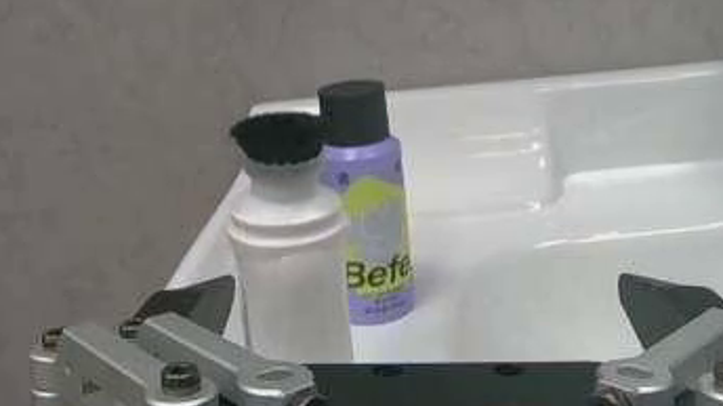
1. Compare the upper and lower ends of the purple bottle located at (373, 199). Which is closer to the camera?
Upper.
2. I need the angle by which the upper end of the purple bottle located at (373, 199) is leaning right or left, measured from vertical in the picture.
10 degrees left.
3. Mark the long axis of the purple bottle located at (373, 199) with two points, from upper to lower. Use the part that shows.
(352, 79) and (394, 322)
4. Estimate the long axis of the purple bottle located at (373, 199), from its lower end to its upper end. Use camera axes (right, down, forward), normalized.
x=-0.17, y=-0.94, z=-0.28
